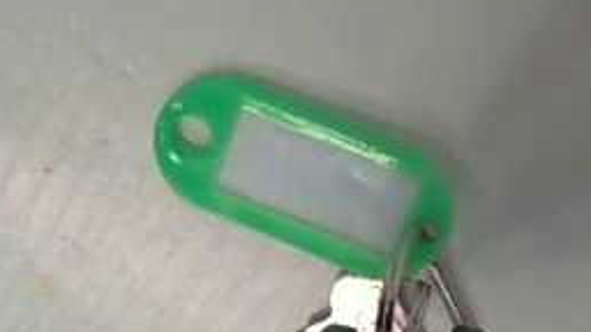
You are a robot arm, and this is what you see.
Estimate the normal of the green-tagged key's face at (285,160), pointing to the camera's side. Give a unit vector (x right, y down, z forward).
(-0.09, 0.33, -0.94)

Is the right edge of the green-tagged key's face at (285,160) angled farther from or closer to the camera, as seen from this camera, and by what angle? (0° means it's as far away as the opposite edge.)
closer by 6°

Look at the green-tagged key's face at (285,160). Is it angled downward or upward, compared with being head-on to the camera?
down

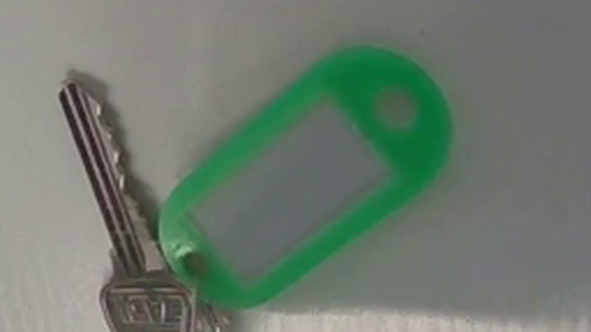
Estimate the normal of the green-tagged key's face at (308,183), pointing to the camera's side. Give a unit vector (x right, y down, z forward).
(-0.32, 0.37, -0.87)

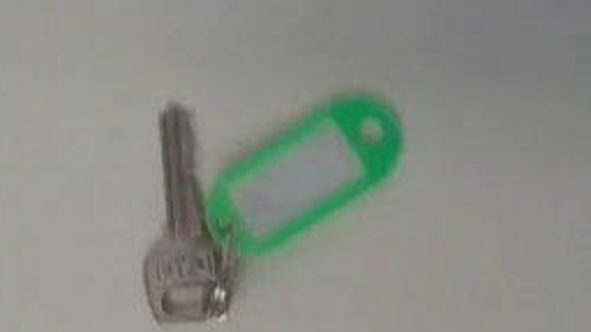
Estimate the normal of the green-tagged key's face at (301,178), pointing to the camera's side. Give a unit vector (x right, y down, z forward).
(-0.18, -0.04, -0.98)

